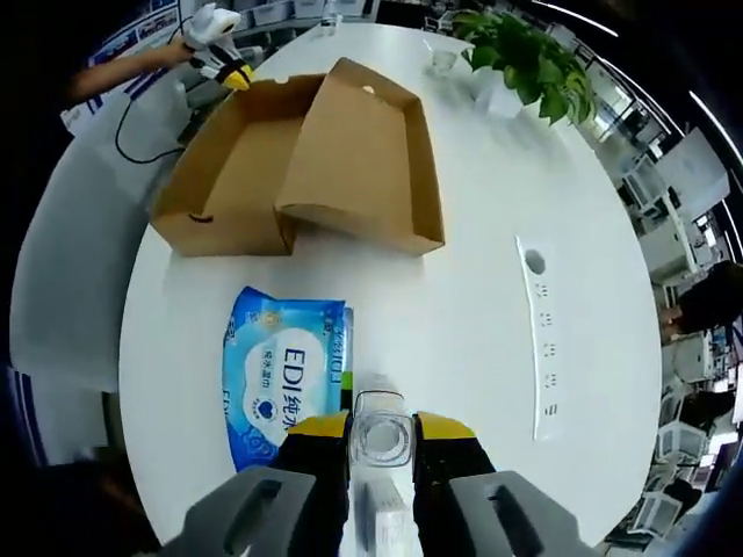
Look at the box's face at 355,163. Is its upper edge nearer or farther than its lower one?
farther

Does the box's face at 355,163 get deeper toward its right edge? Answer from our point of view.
yes

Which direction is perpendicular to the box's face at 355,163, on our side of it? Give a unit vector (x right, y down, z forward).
x=0.60, y=-0.26, z=-0.76

